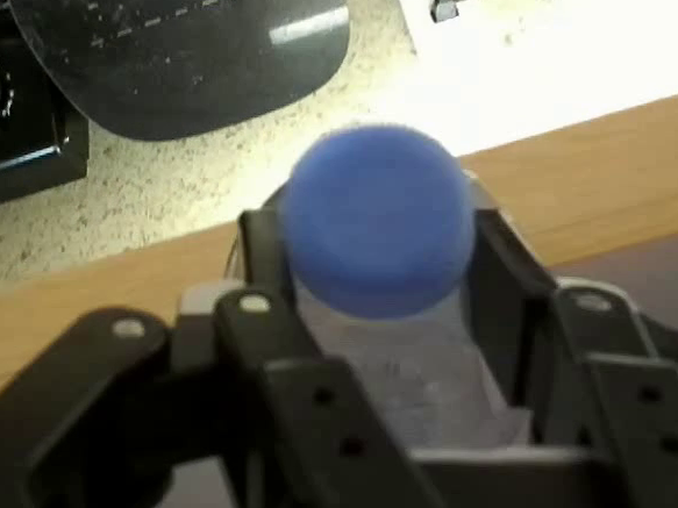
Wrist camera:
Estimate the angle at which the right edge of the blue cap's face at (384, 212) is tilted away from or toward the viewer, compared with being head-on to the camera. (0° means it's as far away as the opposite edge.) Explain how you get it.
Normal (right, down, forward): x=0.01, y=-0.27, z=-0.96
Result: 4° away from the viewer
